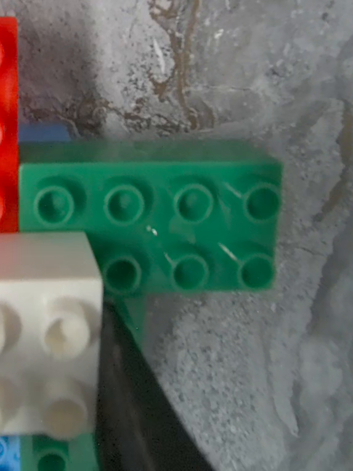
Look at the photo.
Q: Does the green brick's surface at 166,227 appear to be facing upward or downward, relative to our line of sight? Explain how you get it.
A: Normal (right, down, forward): [0.35, 0.38, -0.86]
Result: downward
